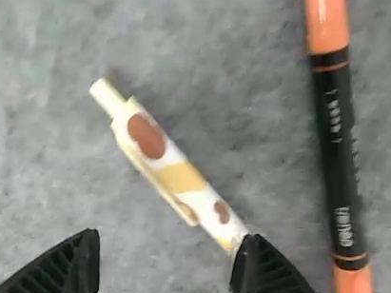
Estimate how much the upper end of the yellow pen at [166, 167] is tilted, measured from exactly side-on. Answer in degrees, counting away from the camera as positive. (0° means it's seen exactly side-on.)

-20

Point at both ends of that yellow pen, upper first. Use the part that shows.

[94, 83] and [240, 252]

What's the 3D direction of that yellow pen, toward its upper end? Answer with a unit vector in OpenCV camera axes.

[-0.60, -0.73, -0.32]

